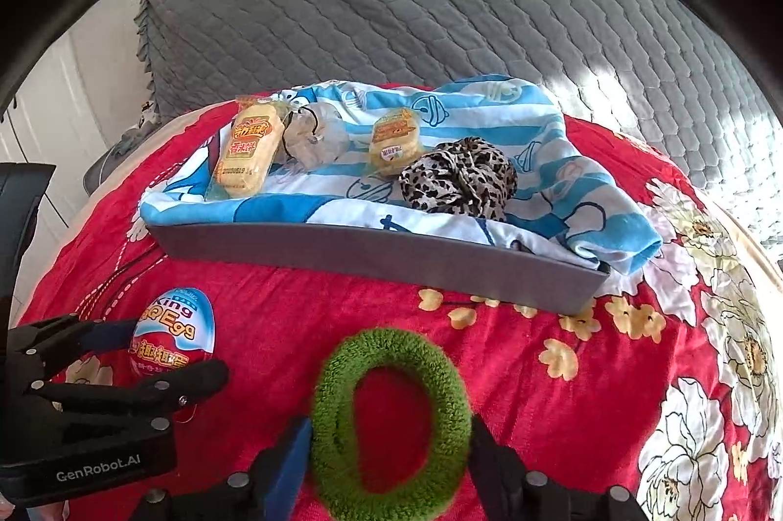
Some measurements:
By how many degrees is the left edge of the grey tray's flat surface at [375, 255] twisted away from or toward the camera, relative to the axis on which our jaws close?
away by 14 degrees
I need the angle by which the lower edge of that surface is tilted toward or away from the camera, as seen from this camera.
away by 44 degrees
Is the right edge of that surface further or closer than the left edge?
closer
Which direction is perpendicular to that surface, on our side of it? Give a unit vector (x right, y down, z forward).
[-0.23, 0.68, -0.70]
